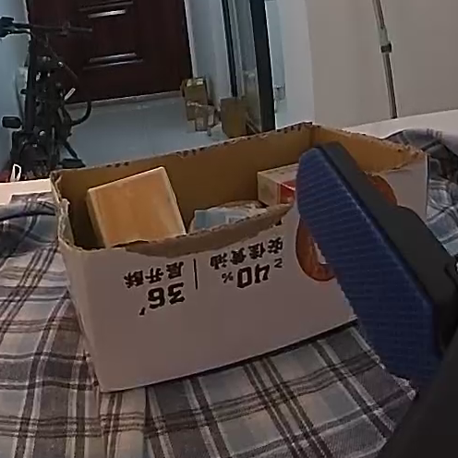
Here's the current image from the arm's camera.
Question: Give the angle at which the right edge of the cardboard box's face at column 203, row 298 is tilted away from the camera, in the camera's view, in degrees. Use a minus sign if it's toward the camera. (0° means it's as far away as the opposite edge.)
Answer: 21

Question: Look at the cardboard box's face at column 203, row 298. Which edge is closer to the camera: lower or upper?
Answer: upper

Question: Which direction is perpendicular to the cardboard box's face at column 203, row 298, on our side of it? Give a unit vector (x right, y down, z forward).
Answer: [0.36, 0.34, -0.87]

